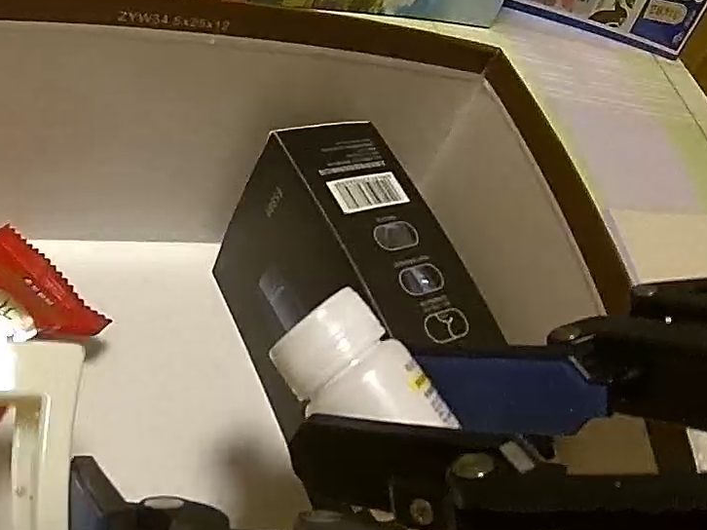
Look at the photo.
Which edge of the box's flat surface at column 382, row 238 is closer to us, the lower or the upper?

Lower.

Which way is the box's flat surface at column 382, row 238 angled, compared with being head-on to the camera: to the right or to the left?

Right.

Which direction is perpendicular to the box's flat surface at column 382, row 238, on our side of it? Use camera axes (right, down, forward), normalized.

[0.42, -0.56, -0.71]

